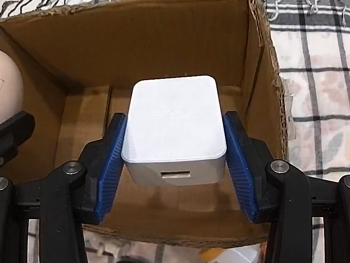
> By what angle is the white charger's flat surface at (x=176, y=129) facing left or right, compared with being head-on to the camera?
left by 6°
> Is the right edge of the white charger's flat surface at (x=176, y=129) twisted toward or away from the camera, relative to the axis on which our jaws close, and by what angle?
toward by 6°
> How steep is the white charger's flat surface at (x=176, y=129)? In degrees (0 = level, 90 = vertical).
21°
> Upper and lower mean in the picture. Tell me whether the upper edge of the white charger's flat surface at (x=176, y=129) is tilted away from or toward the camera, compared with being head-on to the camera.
away
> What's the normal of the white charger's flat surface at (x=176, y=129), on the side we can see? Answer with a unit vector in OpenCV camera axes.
x=-0.10, y=-0.55, z=-0.83
